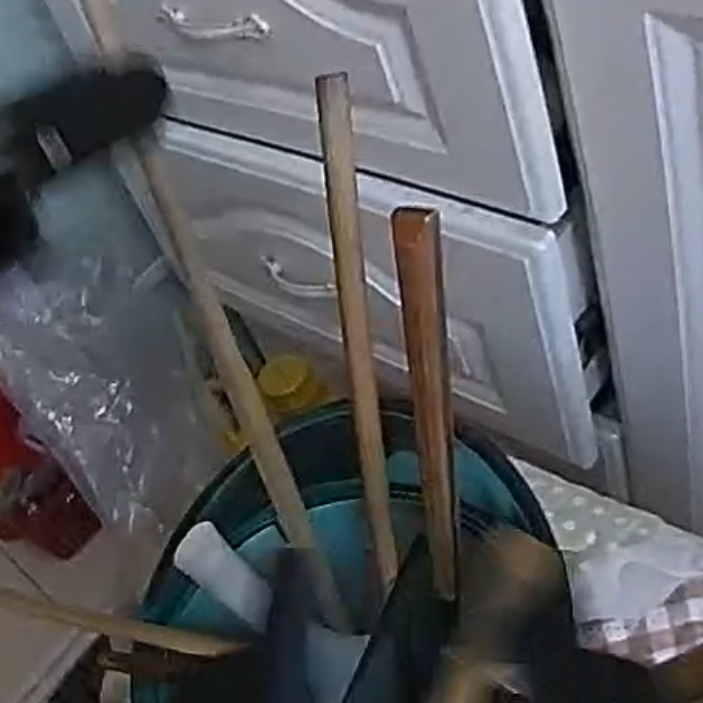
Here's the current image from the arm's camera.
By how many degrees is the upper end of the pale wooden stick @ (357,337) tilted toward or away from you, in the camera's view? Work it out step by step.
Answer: Ends: upper (328,73); lower (388,600)
Axis, lower to upper (right, down, forward): x=-0.11, y=-0.93, z=-0.34
Result: Toward me by 21 degrees
